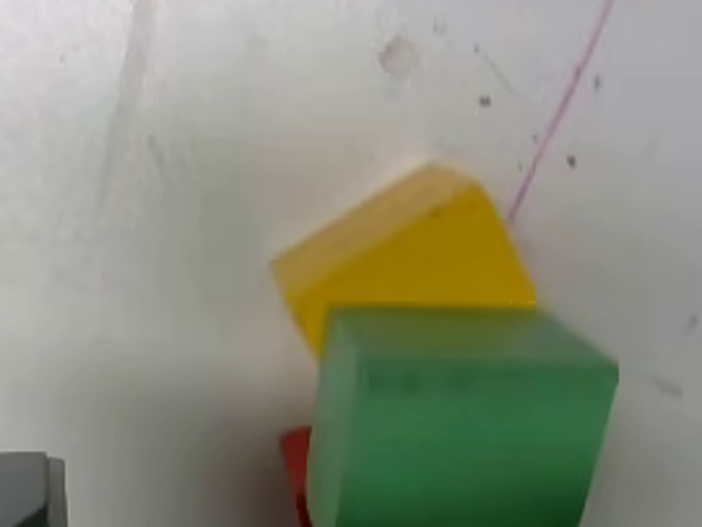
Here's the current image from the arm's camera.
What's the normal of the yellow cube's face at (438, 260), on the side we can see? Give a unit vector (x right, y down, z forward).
[0.14, 0.18, -0.98]
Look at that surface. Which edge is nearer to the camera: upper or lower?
Upper
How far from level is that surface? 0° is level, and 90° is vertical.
1 deg
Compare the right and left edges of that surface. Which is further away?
Right
